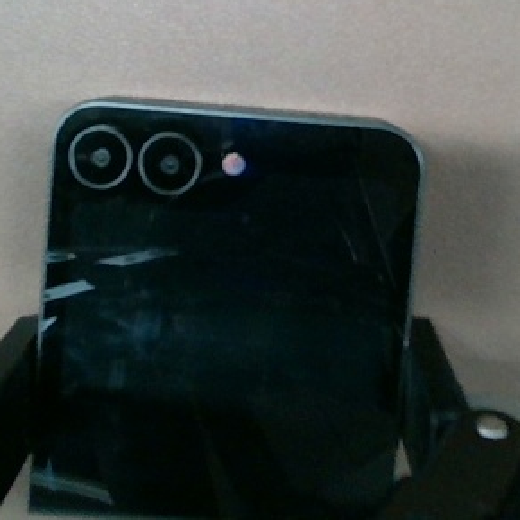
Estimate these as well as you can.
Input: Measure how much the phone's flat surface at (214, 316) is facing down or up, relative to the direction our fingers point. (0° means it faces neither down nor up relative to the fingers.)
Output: 7 deg up
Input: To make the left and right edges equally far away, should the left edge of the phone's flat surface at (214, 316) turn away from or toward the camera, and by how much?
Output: turn it 4 deg toward the camera
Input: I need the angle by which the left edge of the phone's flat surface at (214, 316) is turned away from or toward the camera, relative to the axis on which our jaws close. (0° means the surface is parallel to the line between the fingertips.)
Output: 1 deg toward
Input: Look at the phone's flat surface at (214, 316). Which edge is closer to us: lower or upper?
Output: upper
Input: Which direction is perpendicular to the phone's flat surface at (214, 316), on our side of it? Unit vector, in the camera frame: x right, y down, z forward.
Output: [0.00, 0.23, -0.97]
